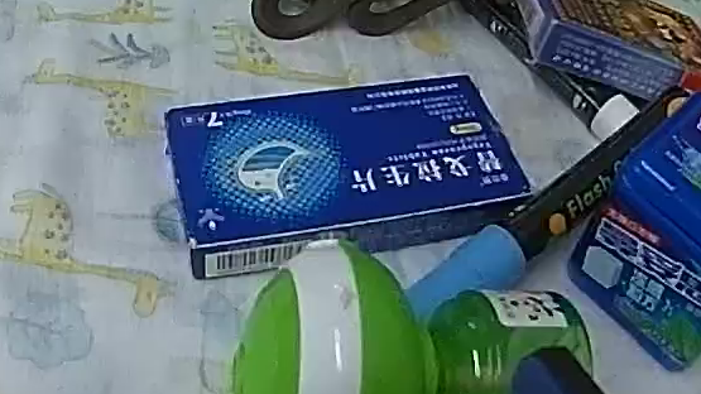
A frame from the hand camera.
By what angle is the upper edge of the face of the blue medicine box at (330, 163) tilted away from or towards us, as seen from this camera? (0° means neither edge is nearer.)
41 degrees away from us.

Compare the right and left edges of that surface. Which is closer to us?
The left edge.

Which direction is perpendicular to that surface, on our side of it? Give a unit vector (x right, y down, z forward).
[0.13, -0.62, -0.77]

